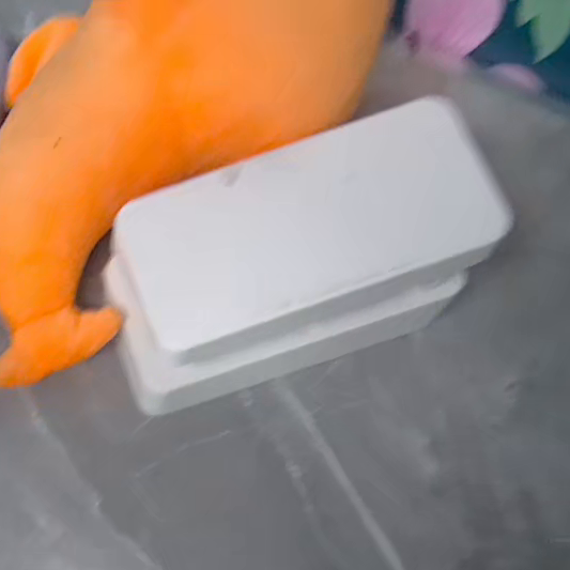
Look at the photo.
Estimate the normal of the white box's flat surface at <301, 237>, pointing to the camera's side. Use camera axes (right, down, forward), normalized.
x=0.27, y=-0.56, z=-0.79
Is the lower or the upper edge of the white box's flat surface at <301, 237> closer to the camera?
Lower
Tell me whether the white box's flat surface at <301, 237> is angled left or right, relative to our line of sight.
Right
